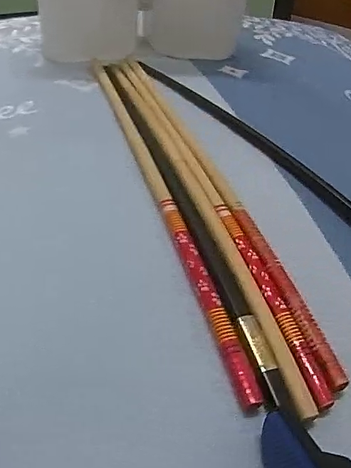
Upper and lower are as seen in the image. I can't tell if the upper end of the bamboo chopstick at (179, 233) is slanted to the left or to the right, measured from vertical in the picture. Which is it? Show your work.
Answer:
Ends: upper (93, 63); lower (254, 409)
Result: To the left.
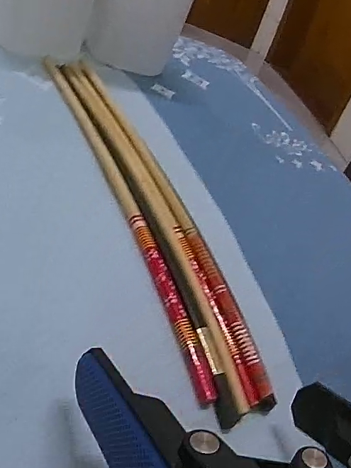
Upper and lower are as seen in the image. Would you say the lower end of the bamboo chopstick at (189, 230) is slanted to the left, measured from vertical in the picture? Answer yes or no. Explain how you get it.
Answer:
Ends: lower (266, 411); upper (81, 63)
Result: No.
